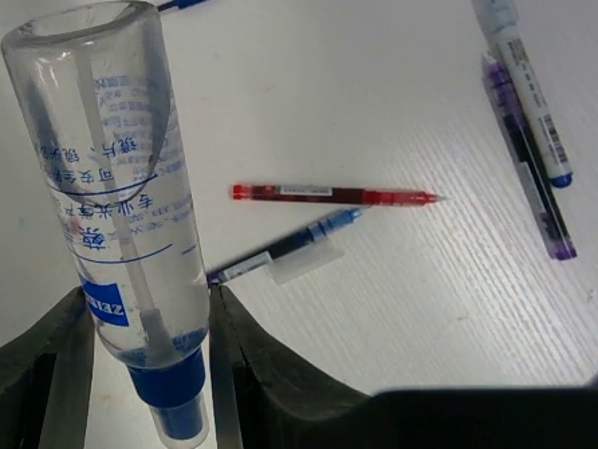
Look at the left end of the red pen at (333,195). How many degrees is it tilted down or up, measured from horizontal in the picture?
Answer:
2 degrees up.
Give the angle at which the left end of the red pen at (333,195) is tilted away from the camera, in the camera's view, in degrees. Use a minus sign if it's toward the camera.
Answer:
-6
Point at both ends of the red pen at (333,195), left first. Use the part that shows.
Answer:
(232,191) and (444,200)
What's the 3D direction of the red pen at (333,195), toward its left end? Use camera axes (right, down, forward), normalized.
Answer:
(-1.00, -0.05, -0.04)
